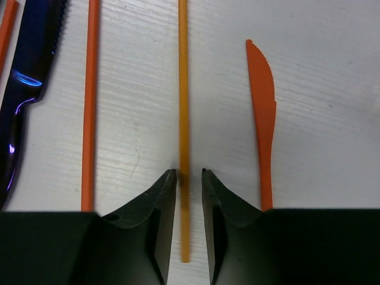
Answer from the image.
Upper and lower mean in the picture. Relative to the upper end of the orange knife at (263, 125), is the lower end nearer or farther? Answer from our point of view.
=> Farther
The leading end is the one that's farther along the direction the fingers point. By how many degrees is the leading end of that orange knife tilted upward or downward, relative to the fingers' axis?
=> Upward by 57°
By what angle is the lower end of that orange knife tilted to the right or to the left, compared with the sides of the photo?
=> To the right by 3°
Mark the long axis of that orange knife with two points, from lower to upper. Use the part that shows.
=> (267, 210) and (259, 37)
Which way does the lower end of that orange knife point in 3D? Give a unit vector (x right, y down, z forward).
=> [0.13, 0.95, 0.28]
